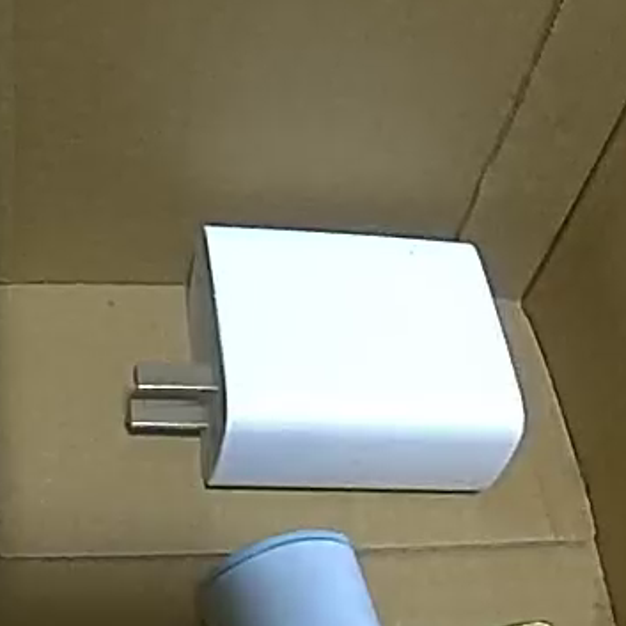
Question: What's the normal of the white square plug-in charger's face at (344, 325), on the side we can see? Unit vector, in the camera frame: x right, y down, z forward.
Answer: (0.21, -0.61, -0.77)

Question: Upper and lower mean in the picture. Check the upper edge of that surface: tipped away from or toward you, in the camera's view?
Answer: Away from me

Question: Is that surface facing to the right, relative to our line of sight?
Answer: Yes

